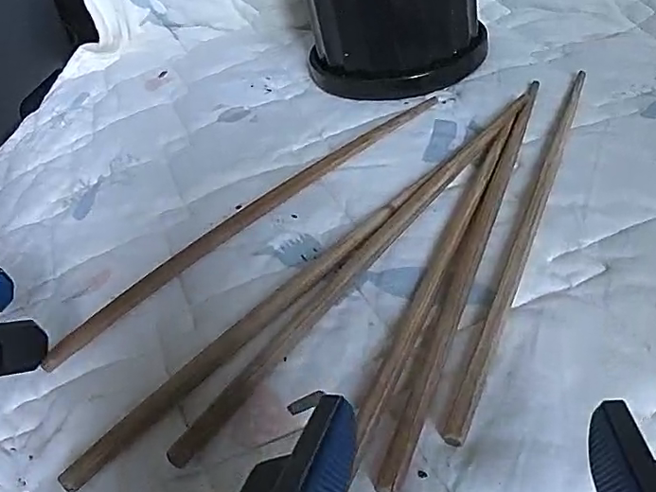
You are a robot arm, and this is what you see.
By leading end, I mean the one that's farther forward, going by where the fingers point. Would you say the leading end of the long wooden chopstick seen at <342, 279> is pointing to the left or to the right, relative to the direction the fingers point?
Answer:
To the right
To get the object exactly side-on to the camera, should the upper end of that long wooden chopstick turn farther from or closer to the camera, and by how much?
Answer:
Turn it 28° closer to the camera
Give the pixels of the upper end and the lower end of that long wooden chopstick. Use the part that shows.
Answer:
<523, 102> and <170, 462>
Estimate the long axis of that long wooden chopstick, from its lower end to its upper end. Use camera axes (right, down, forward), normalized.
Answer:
x=0.66, y=-0.63, z=0.41
